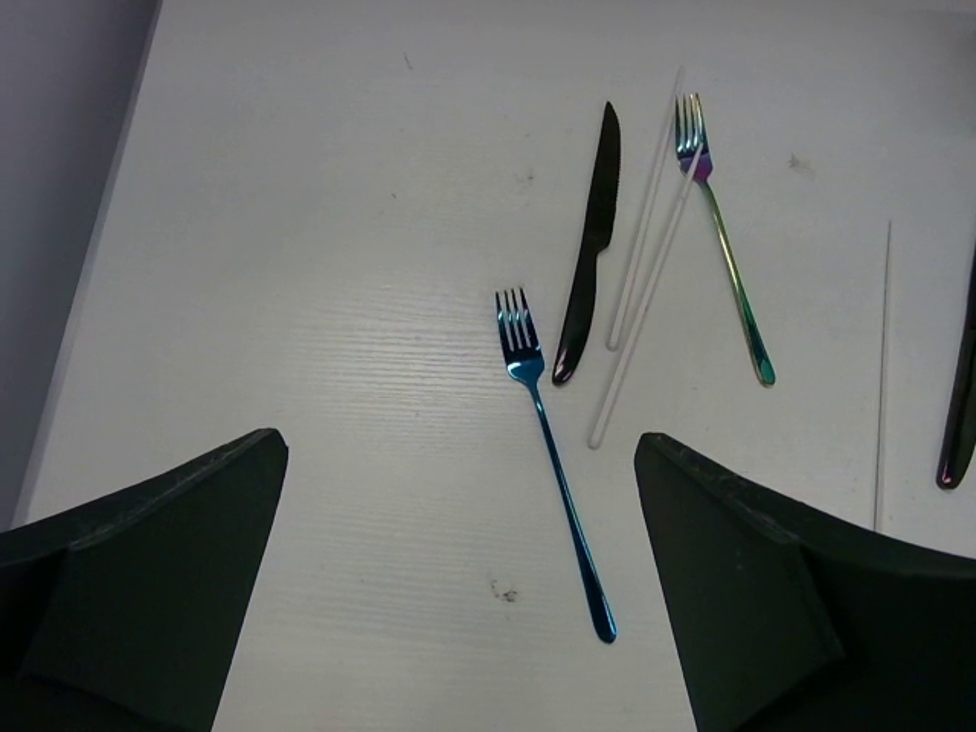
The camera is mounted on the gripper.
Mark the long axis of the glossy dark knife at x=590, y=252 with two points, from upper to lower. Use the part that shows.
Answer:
x=619, y=104 and x=564, y=386
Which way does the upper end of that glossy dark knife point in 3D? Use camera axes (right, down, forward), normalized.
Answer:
[0.22, -0.93, 0.29]
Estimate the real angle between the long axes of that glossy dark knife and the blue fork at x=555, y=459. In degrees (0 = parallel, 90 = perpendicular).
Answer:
28 degrees
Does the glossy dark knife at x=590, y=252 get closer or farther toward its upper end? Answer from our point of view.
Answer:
Farther
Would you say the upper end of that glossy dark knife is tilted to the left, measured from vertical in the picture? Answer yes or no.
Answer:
No
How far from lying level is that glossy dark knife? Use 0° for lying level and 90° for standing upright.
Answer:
0 degrees
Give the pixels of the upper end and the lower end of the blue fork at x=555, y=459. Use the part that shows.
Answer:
x=504, y=290 and x=609, y=643
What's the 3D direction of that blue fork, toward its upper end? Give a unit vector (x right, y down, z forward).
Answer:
[-0.26, -0.93, 0.25]
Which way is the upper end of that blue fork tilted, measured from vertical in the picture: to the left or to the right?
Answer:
Left
